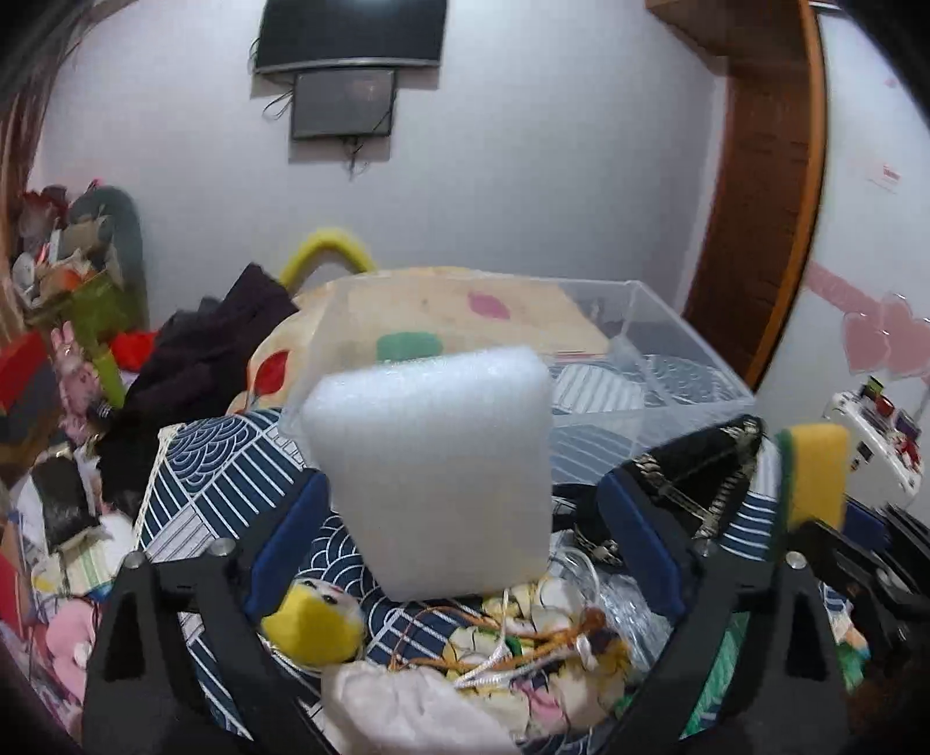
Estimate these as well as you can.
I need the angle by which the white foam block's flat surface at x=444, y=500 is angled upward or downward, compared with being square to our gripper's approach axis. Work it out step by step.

Normal (right, down, forward): (0.09, 0.43, -0.90)
Fingers: (-0.01, -0.27, 0.96)
Result: 10° down

